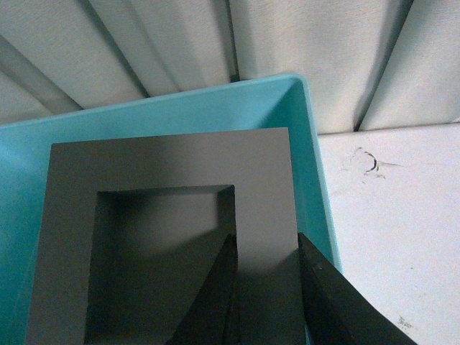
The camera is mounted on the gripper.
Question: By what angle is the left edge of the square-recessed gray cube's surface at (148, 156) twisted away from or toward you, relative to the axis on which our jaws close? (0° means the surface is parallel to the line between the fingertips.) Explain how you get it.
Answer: Normal (right, down, forward): x=-0.05, y=-0.26, z=-0.96
Line between the fingertips: x=1.00, y=0.02, z=0.00
Result: away by 3°

